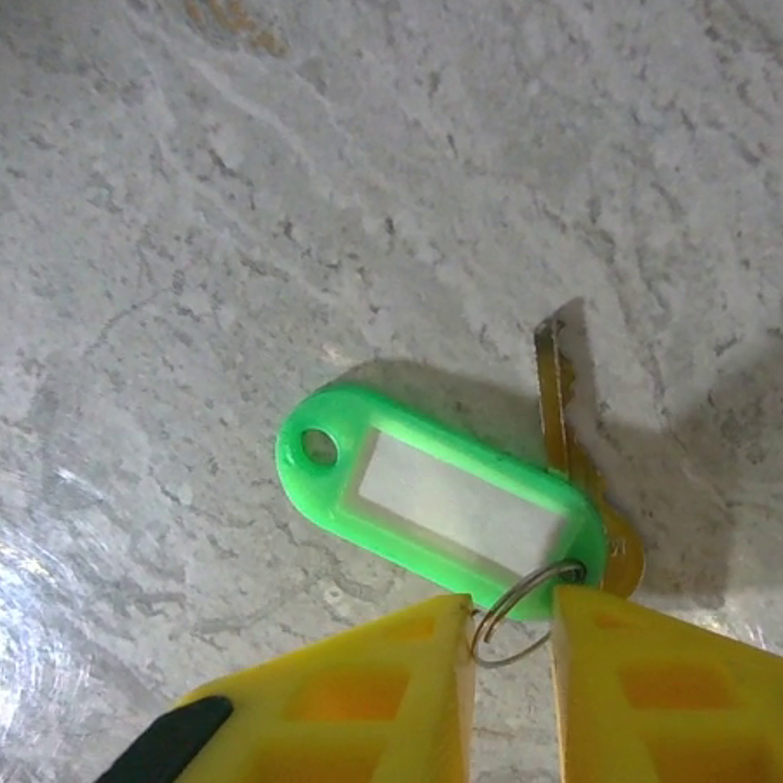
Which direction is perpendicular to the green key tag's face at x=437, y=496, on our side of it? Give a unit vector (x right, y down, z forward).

(-0.33, 0.27, -0.90)

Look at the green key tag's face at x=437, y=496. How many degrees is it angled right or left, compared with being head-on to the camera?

17° left

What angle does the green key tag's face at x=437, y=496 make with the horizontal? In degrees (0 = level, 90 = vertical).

4°

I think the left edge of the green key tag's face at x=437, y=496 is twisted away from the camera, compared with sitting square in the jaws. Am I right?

yes

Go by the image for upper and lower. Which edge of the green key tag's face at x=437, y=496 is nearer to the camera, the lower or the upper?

the upper edge

